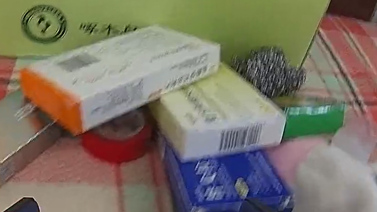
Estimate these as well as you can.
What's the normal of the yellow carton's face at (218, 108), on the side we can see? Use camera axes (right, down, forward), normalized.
[0.10, -0.87, -0.49]
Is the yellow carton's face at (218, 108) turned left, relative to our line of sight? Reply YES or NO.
NO
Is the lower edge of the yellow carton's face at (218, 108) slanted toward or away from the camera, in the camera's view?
Toward the camera.
